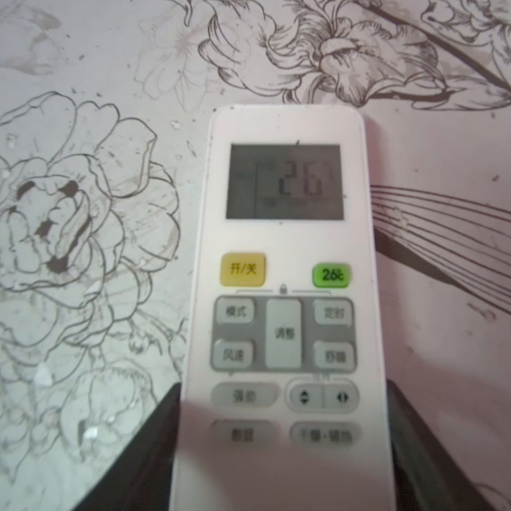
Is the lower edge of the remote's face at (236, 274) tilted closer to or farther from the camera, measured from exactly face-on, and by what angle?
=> 11° closer
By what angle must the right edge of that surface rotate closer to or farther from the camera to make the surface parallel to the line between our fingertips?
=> Turn it 1° farther from the camera
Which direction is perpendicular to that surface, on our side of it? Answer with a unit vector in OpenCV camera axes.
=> [-0.09, -0.24, -0.97]
